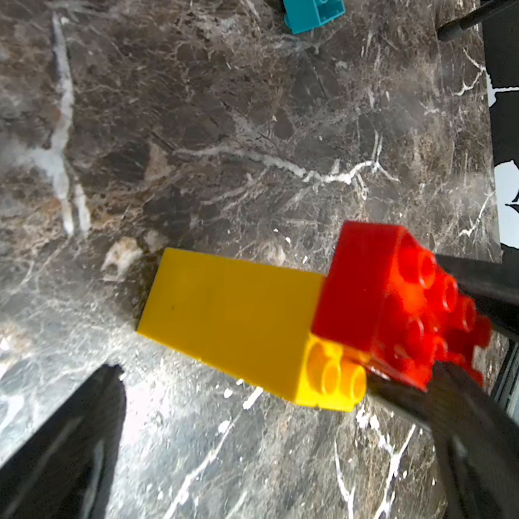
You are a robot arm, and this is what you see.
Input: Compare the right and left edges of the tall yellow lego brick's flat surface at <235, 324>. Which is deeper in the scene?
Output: left
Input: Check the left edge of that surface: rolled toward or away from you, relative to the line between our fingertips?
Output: away
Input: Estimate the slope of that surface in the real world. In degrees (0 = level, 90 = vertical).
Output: 89 deg
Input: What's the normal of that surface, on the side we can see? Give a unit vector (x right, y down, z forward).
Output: [-0.64, -0.25, -0.73]
